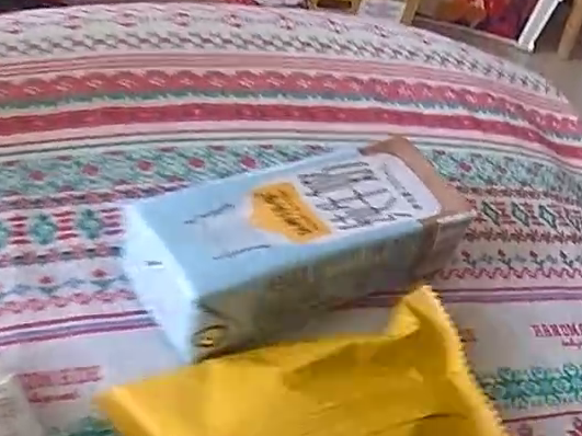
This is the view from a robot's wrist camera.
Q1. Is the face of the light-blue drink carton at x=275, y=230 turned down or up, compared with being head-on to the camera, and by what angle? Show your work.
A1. Normal (right, down, forward): (0.21, -0.72, -0.66)
Result: 46° up

